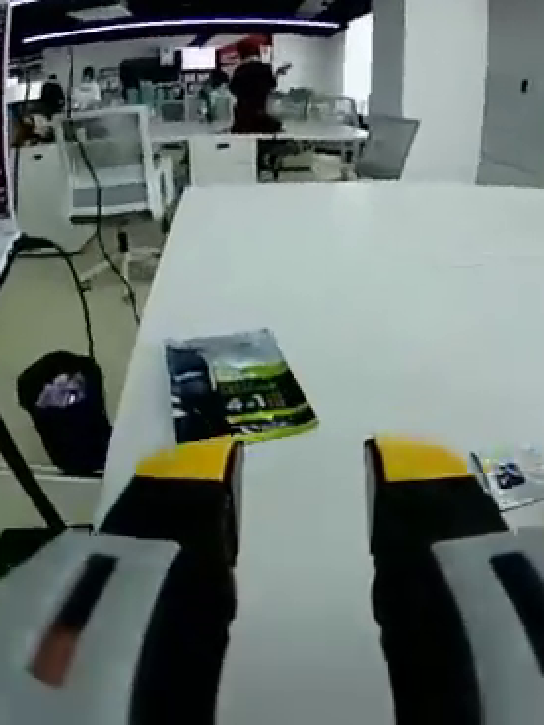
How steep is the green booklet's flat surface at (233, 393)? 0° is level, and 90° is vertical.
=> 1 degree
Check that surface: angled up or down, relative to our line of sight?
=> up
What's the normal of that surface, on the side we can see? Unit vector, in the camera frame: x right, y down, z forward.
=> (0.02, -0.79, -0.61)
